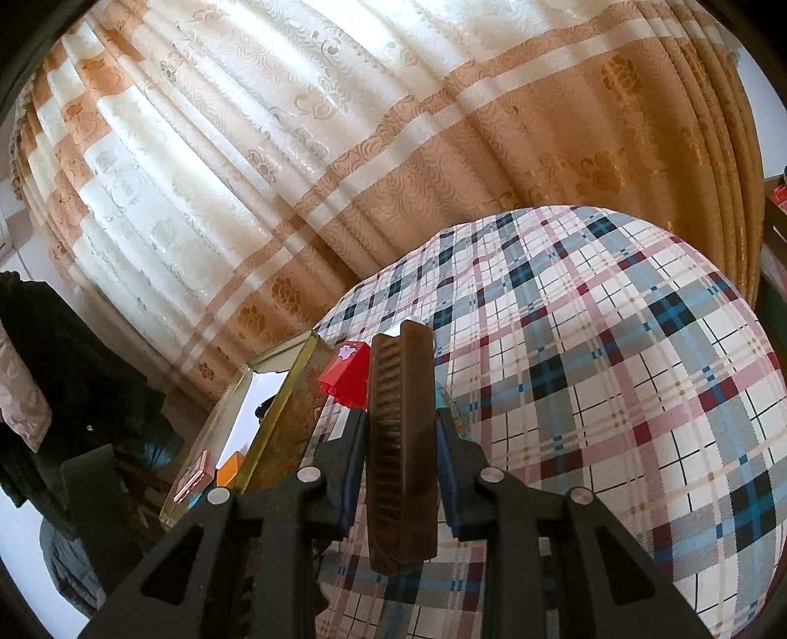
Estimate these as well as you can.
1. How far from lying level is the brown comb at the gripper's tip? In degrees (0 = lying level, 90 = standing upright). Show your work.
Ends: upper (x=400, y=320); lower (x=405, y=575)
Axis, lower to upper (right, down, forward): [-0.01, -0.88, 0.48]
Up: [-0.67, -0.63, -0.38]
Result: 22 degrees
